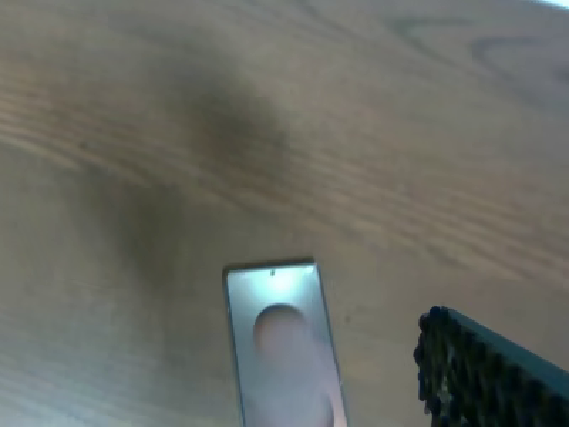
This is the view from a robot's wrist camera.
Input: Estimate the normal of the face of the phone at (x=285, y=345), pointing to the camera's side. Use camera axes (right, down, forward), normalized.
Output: x=0.29, y=-0.27, z=-0.92
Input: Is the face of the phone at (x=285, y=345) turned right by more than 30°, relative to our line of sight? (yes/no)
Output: No
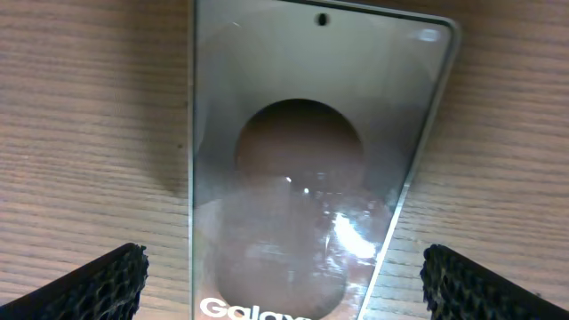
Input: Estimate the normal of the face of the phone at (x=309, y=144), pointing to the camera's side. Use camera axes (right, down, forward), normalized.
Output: x=-0.08, y=0.40, z=-0.91
